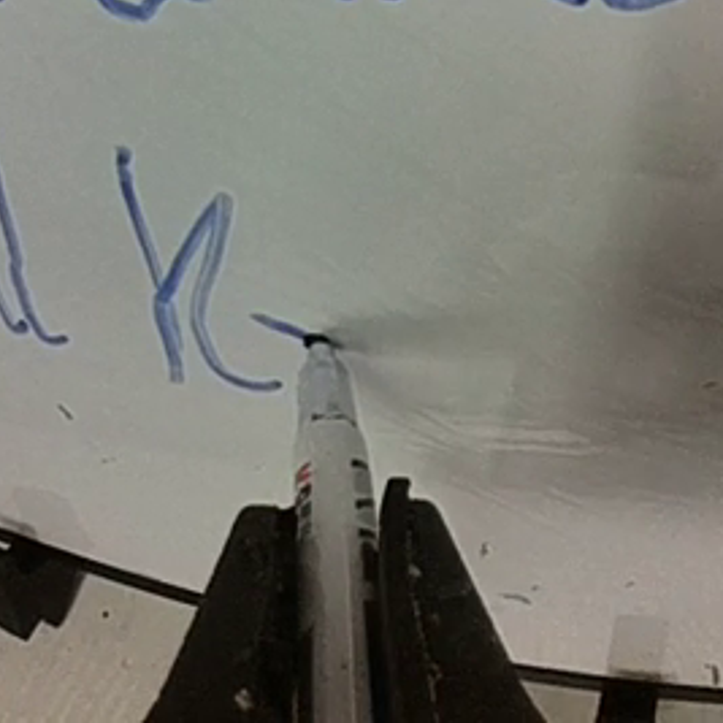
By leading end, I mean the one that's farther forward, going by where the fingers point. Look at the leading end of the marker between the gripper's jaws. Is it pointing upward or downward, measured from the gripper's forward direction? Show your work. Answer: Ends: upper column 321, row 334; lower column 344, row 722
Axis, lower to upper (right, down, forward): [-0.06, -0.33, 0.94]
Fingers: [-0.03, -0.69, 0.72]
Result: down
